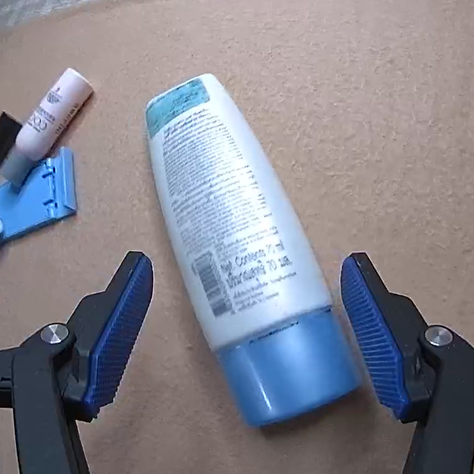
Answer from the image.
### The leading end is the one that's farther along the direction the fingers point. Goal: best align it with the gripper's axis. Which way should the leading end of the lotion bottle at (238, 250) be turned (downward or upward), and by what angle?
turn it 46 degrees down

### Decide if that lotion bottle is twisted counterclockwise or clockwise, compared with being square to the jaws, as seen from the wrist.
CCW

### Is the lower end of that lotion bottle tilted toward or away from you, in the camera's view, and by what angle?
19 degrees toward

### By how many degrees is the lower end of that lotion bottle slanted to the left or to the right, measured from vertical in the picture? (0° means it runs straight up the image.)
20 degrees right

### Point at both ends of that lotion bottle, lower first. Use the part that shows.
(302, 413) and (179, 83)

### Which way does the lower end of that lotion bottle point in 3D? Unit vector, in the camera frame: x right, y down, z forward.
x=0.33, y=0.90, z=-0.29

